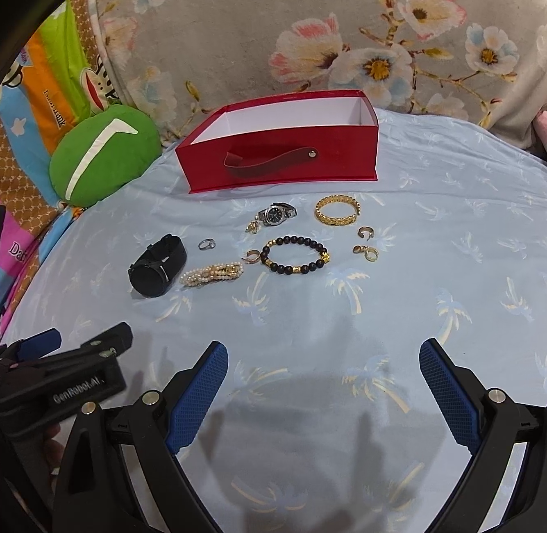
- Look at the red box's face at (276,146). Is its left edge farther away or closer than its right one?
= farther away
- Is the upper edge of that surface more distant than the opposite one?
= no
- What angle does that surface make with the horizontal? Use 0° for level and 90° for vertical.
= 85°
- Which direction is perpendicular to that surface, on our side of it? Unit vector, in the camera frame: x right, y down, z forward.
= (-0.15, 0.79, -0.60)
